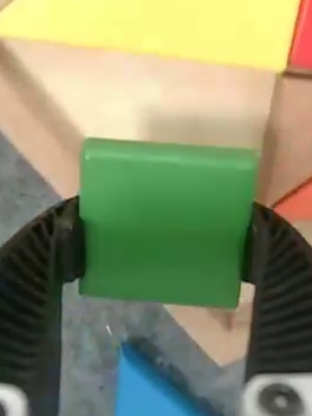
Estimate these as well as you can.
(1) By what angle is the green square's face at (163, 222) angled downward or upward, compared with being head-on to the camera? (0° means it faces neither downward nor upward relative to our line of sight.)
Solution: 26° downward
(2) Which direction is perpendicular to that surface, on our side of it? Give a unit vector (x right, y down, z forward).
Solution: x=-0.03, y=0.42, z=-0.91
